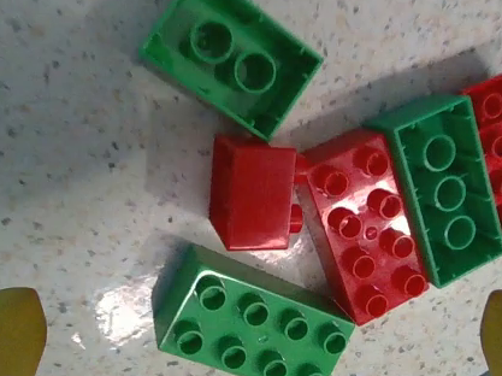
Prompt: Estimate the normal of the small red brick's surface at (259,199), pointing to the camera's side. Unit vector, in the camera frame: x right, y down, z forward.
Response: (0.23, 0.21, -0.95)

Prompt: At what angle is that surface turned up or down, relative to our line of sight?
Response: 14° down

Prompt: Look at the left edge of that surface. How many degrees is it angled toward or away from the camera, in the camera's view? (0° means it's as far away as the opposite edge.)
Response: 15° toward

